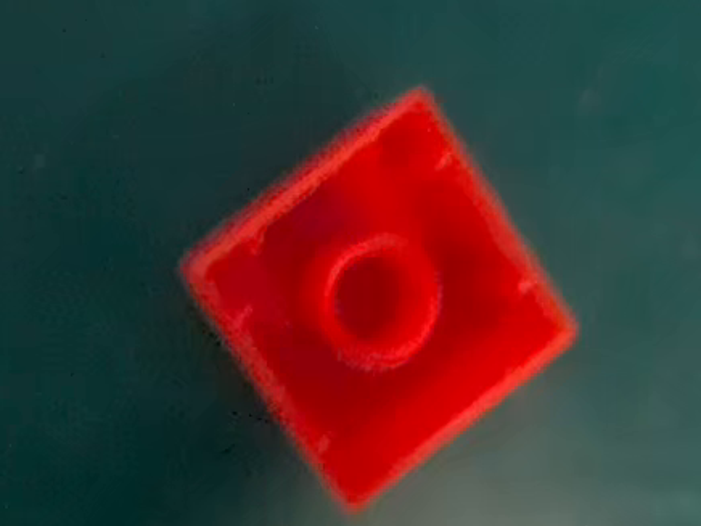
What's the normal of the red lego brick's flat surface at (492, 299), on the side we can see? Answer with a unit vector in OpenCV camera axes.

[0.12, 0.06, -0.99]

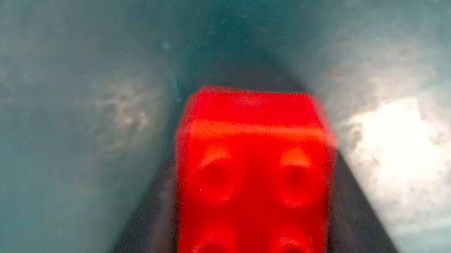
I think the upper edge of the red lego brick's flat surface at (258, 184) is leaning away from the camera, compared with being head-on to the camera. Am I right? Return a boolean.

false

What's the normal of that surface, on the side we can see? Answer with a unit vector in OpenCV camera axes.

[-0.01, 0.34, -0.94]

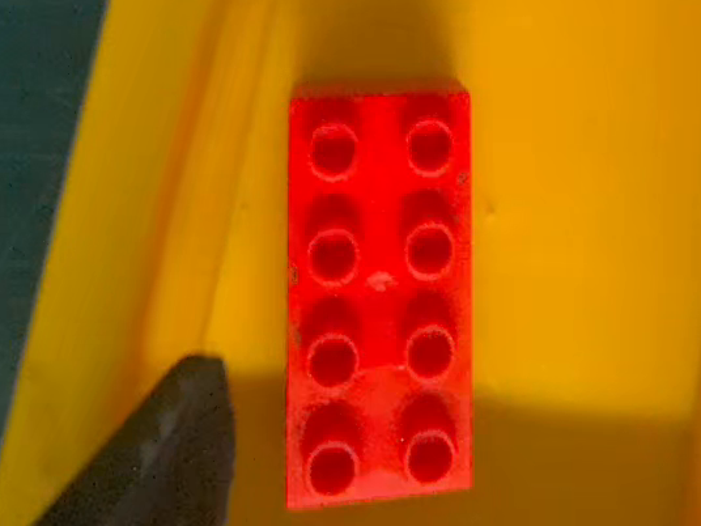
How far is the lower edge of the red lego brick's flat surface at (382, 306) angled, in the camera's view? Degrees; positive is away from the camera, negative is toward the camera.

20

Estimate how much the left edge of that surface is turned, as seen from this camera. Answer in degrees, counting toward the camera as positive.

3

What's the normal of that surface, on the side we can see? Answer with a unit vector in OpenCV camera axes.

[0.01, 0.31, -0.95]

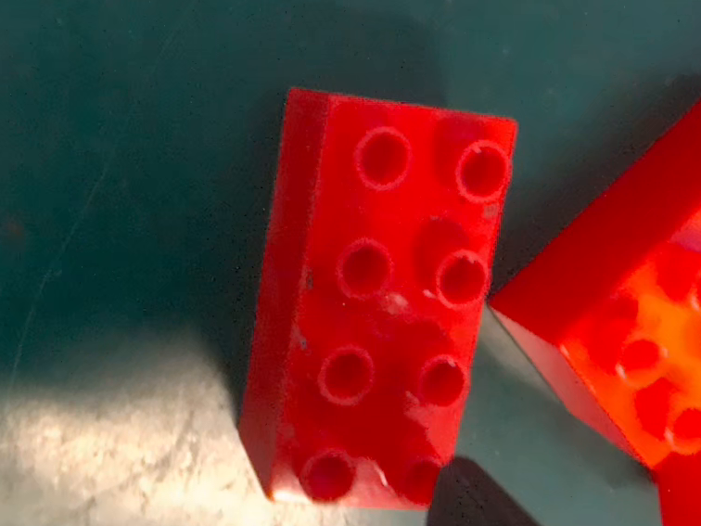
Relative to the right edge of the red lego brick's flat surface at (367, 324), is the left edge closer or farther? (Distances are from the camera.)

closer

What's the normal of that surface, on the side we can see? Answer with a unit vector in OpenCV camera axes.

[0.38, 0.26, -0.89]

